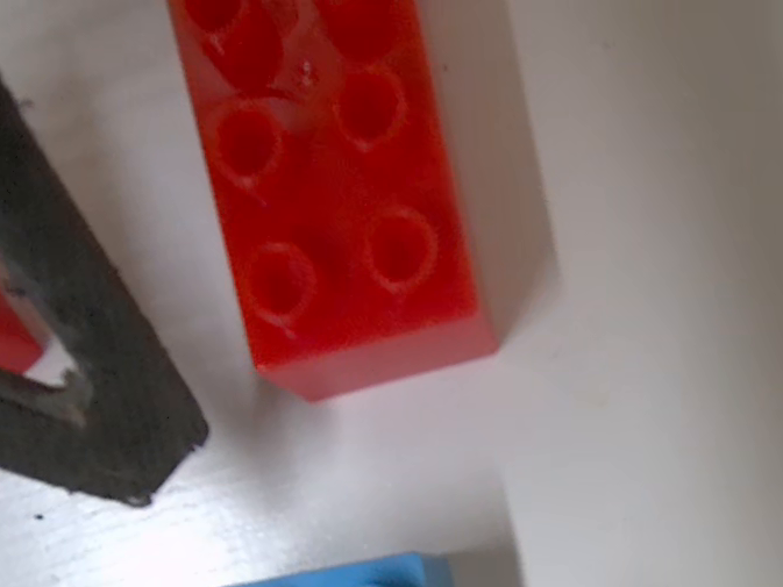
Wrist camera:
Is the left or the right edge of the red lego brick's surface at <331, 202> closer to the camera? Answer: Right.
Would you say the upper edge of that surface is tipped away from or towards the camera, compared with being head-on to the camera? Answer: Away.
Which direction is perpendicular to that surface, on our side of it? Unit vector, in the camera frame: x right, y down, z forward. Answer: x=-0.26, y=-0.30, z=-0.92
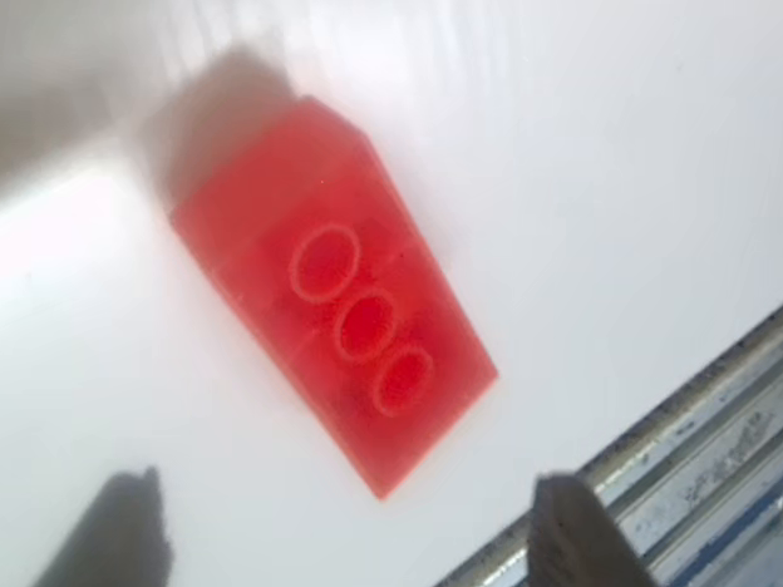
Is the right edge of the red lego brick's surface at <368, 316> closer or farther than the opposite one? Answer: Farther.
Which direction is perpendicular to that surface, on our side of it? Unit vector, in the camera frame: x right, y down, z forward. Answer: x=0.50, y=0.45, z=-0.74
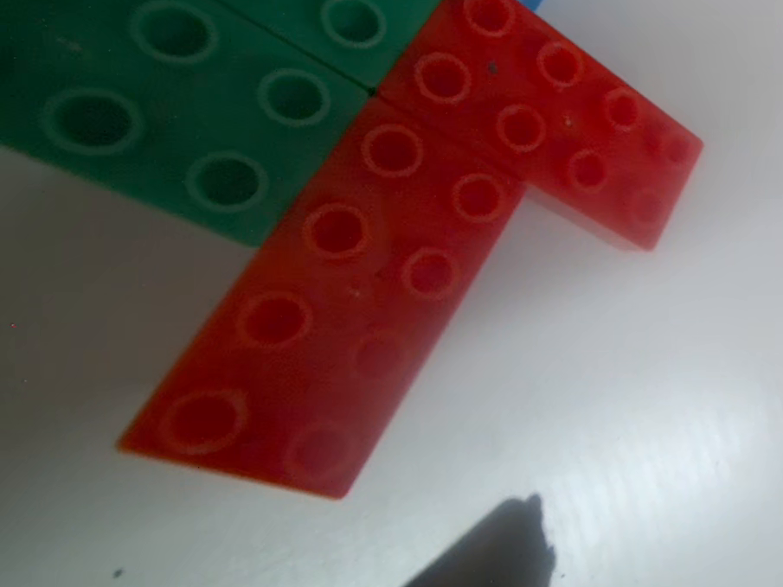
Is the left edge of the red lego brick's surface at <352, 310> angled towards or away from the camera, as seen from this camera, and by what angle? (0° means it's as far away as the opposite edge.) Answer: Towards by 3°.
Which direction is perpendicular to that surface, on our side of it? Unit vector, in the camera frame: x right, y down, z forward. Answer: x=0.09, y=0.05, z=-0.99
